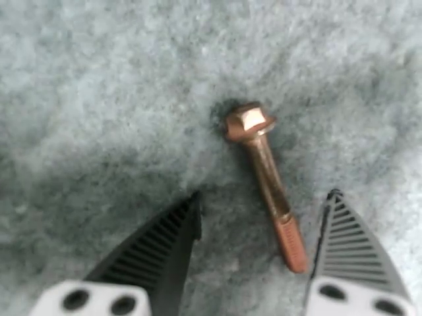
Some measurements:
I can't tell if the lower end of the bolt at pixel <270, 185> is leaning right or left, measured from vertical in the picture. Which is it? Right.
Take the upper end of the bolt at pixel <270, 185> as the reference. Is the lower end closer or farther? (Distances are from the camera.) Farther.
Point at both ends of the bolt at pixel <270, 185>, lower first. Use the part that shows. <302, 272> and <242, 106>
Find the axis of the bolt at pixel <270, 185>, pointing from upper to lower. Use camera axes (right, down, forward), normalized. [0.37, 0.88, 0.30]
